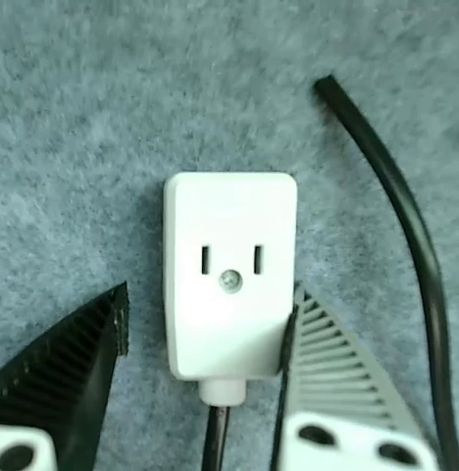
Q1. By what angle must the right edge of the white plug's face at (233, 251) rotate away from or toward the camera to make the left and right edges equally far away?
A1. turn it 4 degrees toward the camera

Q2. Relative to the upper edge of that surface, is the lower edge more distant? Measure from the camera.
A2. yes

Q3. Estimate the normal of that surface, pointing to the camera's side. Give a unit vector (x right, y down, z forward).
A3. (0.06, 0.11, -0.99)

